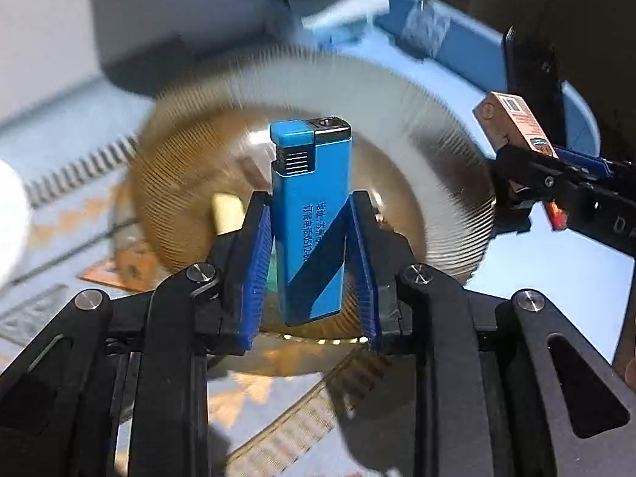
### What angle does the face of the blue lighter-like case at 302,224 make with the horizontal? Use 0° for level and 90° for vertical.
60 deg

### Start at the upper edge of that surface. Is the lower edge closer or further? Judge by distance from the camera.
Further

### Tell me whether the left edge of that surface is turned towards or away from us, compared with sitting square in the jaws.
Towards

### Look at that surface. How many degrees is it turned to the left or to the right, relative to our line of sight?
Right by 23 deg

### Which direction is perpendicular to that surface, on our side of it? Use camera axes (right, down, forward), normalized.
x=0.39, y=0.49, z=-0.78

